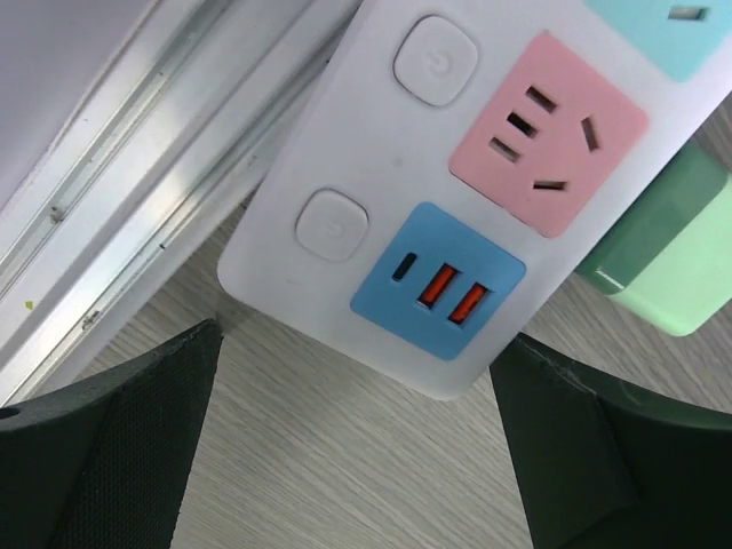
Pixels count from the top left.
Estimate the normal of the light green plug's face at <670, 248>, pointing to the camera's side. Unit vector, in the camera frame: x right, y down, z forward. (0.01, 0.37, -0.93)
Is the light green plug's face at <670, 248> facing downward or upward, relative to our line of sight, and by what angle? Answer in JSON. {"direction": "down", "degrees": 23}
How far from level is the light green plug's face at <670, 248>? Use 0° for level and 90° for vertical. 2 degrees
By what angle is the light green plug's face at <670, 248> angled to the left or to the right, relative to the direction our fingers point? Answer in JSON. {"direction": "none", "degrees": 0}
